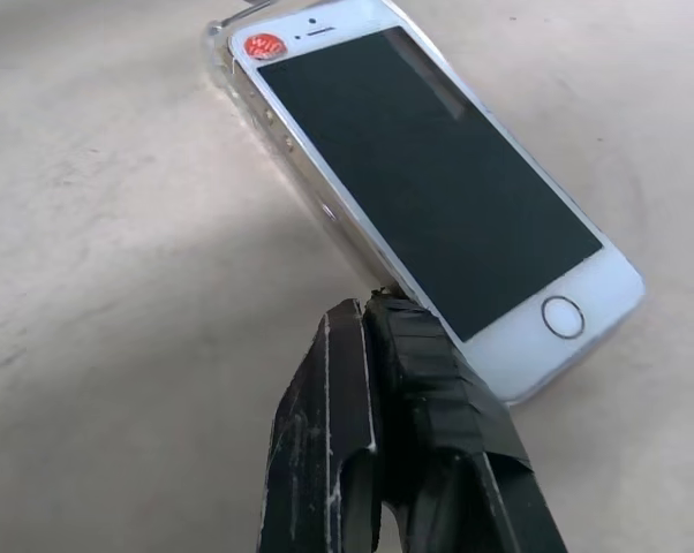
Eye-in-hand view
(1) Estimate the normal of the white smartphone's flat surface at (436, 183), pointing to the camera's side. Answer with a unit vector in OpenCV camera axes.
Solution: x=0.18, y=-0.37, z=-0.91
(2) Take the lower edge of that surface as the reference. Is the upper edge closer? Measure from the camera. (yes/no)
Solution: no
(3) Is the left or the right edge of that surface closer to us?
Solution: the left edge
